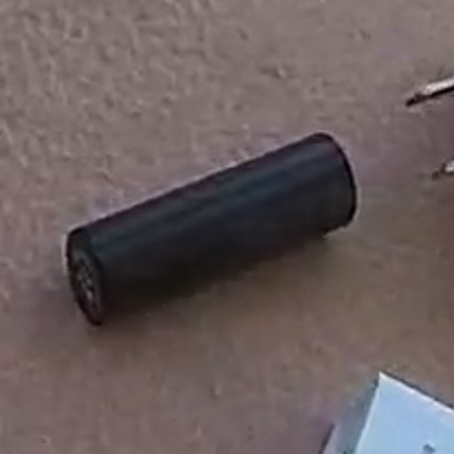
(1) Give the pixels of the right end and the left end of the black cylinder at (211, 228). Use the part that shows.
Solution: (351, 172) and (69, 280)
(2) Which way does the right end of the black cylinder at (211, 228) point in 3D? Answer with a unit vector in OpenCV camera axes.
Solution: [0.87, -0.30, 0.40]
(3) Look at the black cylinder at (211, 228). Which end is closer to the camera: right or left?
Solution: The left end.
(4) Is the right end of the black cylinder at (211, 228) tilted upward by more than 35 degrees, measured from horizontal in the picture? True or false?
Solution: False.
